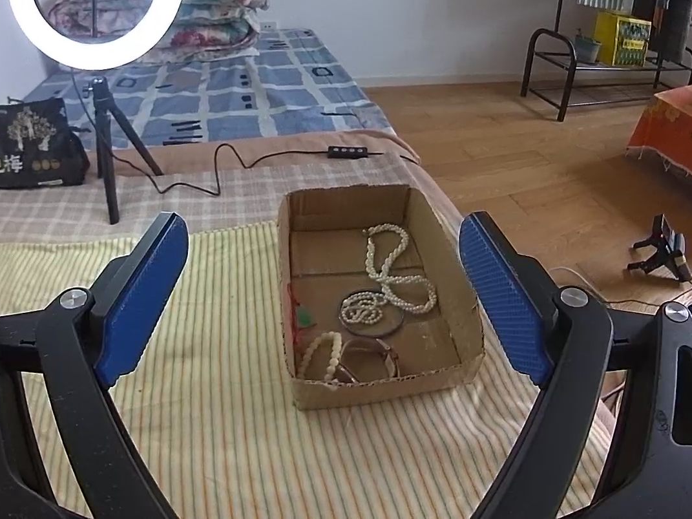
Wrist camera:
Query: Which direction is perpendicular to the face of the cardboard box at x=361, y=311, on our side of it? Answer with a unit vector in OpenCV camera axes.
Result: [0.04, -0.71, -0.70]
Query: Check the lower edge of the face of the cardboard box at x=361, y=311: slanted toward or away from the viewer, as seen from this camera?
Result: Toward
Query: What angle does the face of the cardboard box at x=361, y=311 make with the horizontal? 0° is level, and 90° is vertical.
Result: 1 deg
